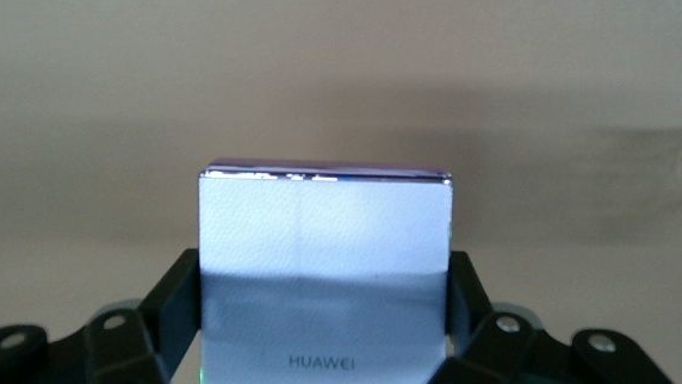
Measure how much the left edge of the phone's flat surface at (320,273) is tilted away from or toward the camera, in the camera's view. 6 deg away.
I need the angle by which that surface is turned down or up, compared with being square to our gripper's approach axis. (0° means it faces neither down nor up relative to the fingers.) 2 deg up.
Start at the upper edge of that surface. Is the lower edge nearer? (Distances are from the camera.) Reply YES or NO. NO
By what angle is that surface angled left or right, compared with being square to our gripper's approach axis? 1 deg left.
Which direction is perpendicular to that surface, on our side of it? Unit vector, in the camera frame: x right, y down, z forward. x=-0.06, y=0.27, z=-0.96
